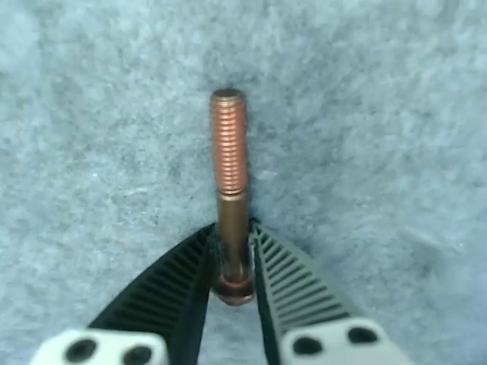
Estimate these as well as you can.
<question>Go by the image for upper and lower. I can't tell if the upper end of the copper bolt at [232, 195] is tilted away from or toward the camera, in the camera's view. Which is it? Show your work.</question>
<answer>Ends: upper [227, 89]; lower [236, 304]
Axis, lower to upper (right, down, forward): (-0.02, -0.84, -0.54)
Result: Toward the camera.</answer>
